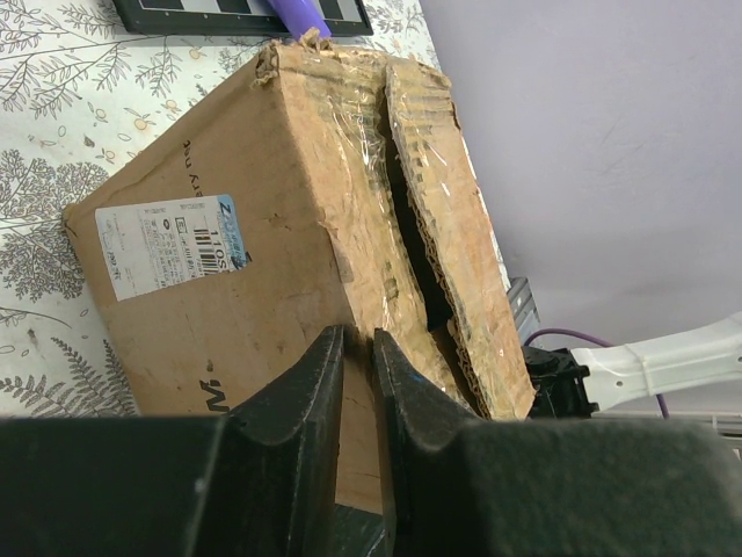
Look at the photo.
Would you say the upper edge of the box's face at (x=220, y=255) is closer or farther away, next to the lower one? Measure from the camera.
Closer.
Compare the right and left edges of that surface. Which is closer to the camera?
Right.
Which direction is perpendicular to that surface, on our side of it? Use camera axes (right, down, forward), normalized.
x=-0.58, y=0.32, z=-0.75
